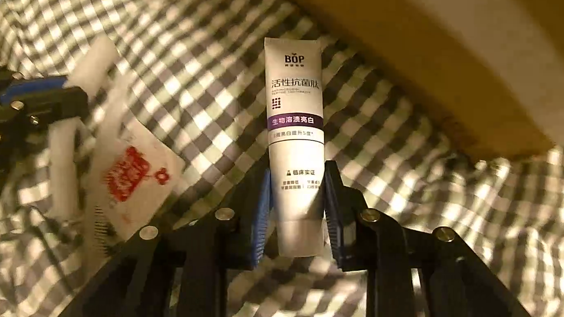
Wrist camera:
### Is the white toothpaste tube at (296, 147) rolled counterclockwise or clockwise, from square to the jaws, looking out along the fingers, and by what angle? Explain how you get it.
Ends: upper (292, 36); lower (301, 257)
Axis, lower to upper (right, down, forward): x=-0.03, y=-1.00, z=0.02
Fingers: x=0.05, y=-0.46, z=0.89
Result: CCW by 3°

